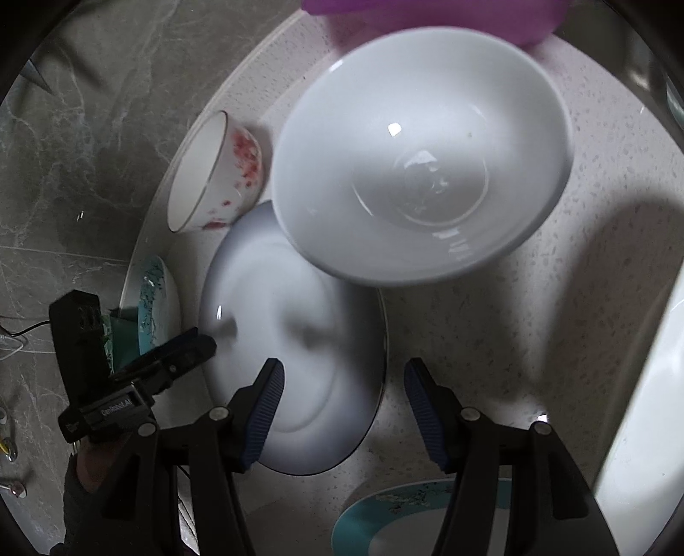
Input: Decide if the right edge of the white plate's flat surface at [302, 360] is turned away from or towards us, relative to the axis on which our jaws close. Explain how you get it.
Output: Normal (right, down, forward): [-0.58, -0.15, -0.80]
Line between the fingertips: [1.00, 0.00, 0.00]
Result: towards us
